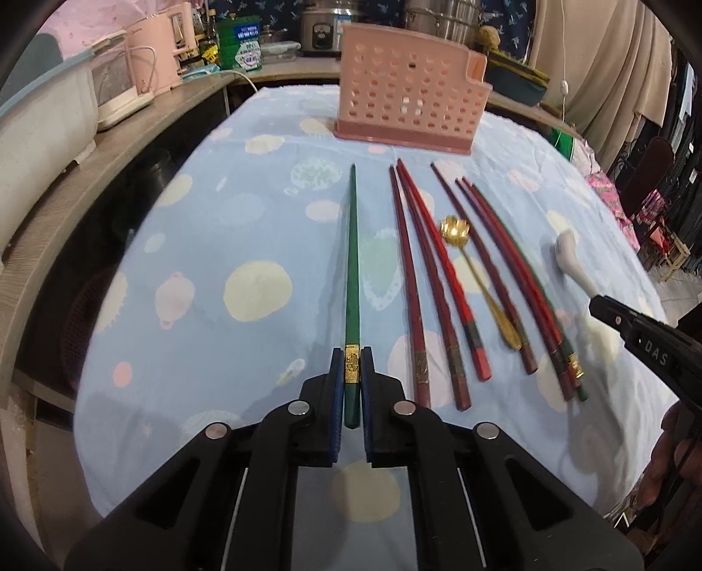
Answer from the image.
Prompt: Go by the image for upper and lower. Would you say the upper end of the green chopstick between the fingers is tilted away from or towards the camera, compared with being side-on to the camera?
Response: Away.

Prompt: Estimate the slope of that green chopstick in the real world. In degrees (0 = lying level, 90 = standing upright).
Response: 9 degrees.

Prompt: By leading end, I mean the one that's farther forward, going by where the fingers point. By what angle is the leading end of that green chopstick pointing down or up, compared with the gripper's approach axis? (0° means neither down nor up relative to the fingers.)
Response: Up by 32 degrees.

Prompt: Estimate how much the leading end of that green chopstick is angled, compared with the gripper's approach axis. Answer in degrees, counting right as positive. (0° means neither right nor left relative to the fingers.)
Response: 1

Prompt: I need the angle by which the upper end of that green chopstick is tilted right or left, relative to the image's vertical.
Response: 0 degrees.

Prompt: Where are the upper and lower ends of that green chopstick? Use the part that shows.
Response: (353, 164) and (352, 428)

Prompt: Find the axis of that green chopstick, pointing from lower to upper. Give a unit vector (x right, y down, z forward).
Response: [0.01, -0.73, 0.68]

